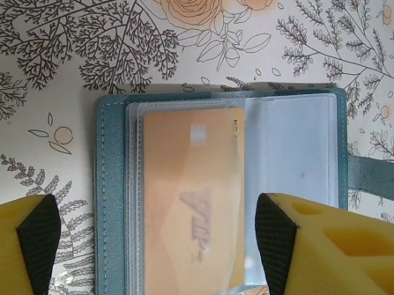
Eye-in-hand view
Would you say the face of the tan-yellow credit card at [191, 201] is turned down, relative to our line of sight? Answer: Yes
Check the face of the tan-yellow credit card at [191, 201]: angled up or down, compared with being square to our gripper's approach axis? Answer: Up
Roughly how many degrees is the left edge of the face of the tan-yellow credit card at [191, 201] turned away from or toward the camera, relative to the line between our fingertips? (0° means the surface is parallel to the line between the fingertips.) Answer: 27° toward the camera
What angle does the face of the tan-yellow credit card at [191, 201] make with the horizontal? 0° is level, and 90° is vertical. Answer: 0°
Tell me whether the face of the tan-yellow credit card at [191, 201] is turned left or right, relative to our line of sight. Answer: Right
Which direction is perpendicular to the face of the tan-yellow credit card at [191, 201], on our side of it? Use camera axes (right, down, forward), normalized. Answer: [0.56, 0.16, -0.81]
